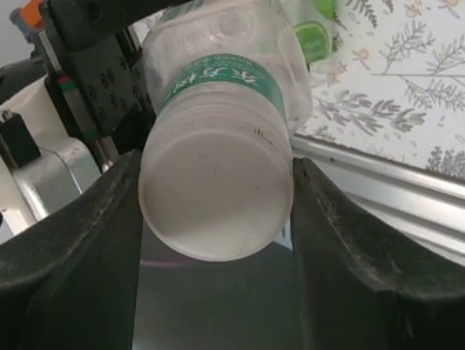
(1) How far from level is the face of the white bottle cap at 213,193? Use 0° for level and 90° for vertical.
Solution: 47 deg
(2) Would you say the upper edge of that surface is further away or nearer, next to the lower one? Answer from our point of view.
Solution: Nearer
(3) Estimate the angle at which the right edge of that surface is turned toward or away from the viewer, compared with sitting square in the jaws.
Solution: Away by 1 deg
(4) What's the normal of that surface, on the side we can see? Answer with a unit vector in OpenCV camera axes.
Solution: [0.02, 0.42, -0.91]
